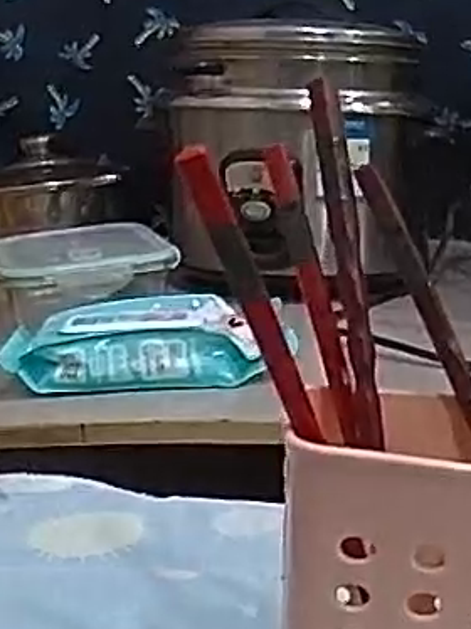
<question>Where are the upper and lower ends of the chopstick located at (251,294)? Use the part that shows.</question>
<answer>(186,146) and (313,445)</answer>
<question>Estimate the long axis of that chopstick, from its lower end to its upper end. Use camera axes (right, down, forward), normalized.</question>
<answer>[-0.35, -0.84, -0.42]</answer>
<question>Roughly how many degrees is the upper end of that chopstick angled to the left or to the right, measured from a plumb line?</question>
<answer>To the left by 20°.</answer>
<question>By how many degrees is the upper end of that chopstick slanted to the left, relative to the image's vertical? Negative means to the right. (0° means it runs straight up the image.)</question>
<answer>23</answer>
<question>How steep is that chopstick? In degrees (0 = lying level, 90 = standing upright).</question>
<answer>68°.</answer>
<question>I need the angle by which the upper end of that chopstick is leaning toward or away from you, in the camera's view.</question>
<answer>Toward me by 25°.</answer>
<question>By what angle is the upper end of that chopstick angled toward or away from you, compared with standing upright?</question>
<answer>Toward me by 11°.</answer>
